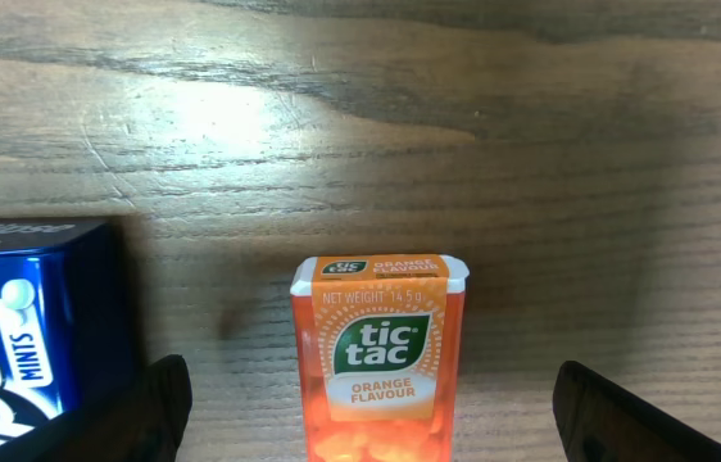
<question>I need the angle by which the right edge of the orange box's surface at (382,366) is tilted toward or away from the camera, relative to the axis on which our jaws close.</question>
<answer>away by 8°</answer>
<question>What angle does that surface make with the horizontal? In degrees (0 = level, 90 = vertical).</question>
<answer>2°</answer>
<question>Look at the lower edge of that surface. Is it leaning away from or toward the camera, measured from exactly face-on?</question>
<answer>away</answer>
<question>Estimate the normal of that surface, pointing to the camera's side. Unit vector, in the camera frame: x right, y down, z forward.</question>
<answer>(0.06, 0.27, -0.96)</answer>
